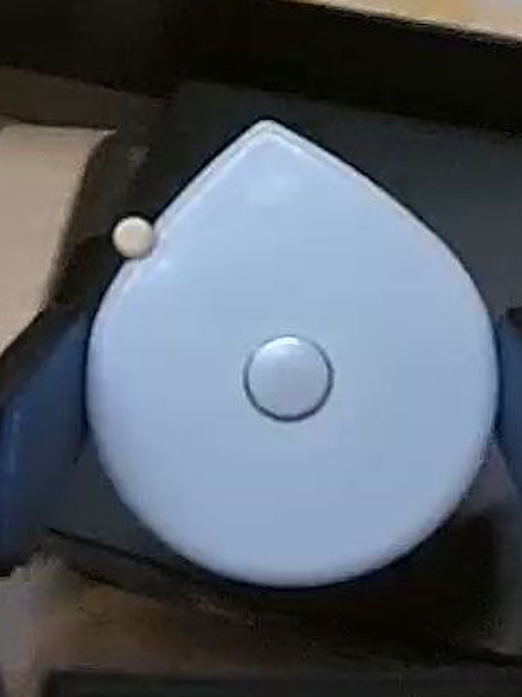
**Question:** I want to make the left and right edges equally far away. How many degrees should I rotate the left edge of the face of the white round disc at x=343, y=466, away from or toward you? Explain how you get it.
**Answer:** Normal (right, down, forward): (-0.07, -0.07, -1.00)
Result: 0 deg

